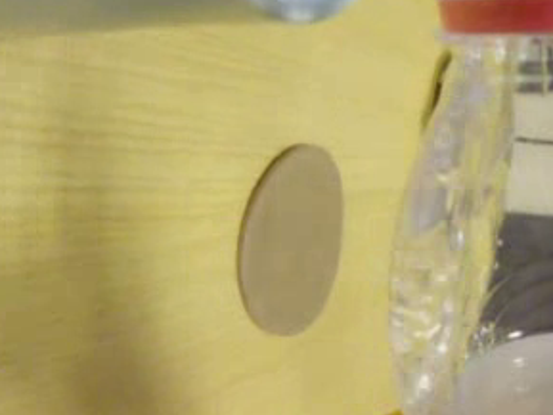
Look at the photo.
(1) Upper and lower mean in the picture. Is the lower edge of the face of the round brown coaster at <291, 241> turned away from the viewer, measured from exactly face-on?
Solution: yes
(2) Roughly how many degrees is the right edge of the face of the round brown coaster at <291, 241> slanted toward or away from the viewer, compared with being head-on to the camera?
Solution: 57 deg away from the viewer
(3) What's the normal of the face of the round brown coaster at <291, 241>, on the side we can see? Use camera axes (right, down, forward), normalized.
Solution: x=0.81, y=0.13, z=-0.57
